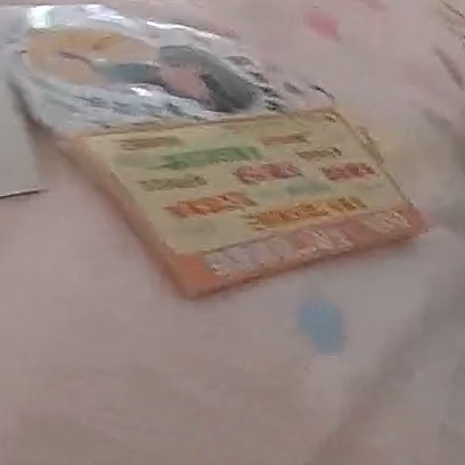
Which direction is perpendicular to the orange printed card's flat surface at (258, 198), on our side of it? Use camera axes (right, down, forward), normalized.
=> [0.48, -0.62, -0.61]
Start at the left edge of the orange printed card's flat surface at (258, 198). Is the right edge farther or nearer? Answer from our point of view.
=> Farther.
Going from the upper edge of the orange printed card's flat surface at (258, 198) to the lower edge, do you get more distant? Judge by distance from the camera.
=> No.
